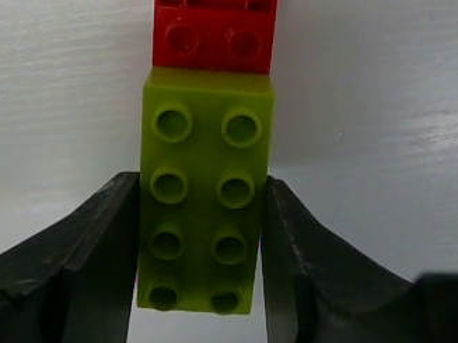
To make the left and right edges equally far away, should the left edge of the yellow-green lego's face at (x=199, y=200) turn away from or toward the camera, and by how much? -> Turn it toward the camera by 4°.
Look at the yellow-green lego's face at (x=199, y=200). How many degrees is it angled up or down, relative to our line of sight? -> Down by 25°.
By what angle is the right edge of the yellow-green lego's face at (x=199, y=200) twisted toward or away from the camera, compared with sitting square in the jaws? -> Toward the camera by 1°.
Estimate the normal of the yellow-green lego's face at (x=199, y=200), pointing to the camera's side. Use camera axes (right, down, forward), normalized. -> x=-0.02, y=0.38, z=-0.92
